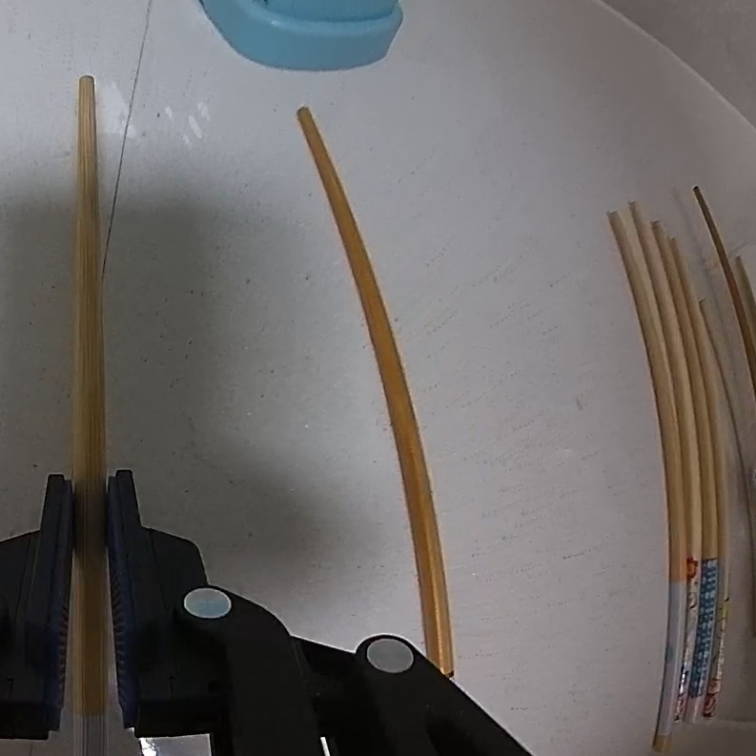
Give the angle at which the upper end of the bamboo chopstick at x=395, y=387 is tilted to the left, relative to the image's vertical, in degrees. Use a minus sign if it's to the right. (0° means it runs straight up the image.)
14

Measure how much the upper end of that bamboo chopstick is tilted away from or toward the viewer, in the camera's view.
away from the viewer by 8°

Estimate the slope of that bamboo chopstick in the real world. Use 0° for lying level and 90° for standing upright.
1°

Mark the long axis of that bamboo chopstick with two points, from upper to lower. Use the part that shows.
x=300, y=108 and x=440, y=677

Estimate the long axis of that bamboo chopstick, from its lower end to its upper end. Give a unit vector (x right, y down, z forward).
x=-0.26, y=-0.96, z=0.13

